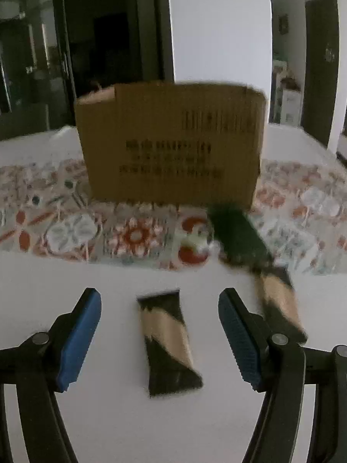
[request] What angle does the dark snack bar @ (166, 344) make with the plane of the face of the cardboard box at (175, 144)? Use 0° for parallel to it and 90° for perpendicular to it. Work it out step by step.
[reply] Ends: lower (176, 394); upper (155, 294)
Axis, upper to lower (right, down, forward): x=0.22, y=0.70, z=-0.68
Other normal: x=-0.18, y=0.67, z=-0.72
Result: 67°
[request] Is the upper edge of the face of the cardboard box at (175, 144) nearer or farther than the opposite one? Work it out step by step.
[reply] Normal (right, down, forward): x=-0.18, y=0.67, z=-0.72
Result: nearer
